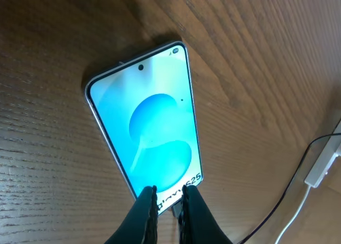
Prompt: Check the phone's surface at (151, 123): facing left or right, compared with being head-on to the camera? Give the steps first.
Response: Normal (right, down, forward): [0.59, 0.40, -0.70]
Result: Right.

